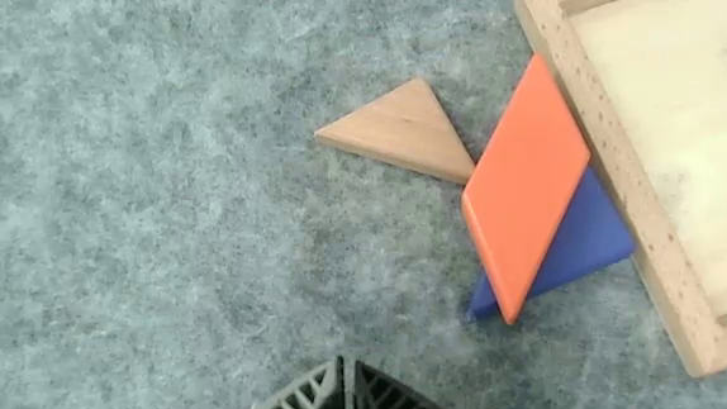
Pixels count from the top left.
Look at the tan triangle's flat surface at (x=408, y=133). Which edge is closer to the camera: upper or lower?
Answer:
Lower
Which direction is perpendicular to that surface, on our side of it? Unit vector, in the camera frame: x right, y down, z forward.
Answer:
x=-0.06, y=-0.28, z=-0.96
